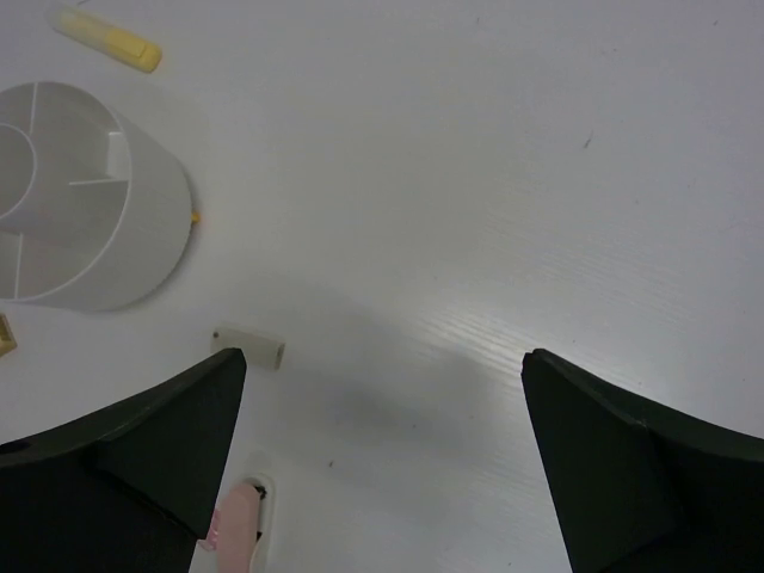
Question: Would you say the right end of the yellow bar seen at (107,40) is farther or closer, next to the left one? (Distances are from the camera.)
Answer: closer

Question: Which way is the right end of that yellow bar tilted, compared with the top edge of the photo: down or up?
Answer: down

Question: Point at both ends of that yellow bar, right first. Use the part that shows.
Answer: (159,61) and (47,15)

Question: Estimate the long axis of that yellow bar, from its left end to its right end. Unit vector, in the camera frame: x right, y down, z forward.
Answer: (0.84, 0.43, -0.33)

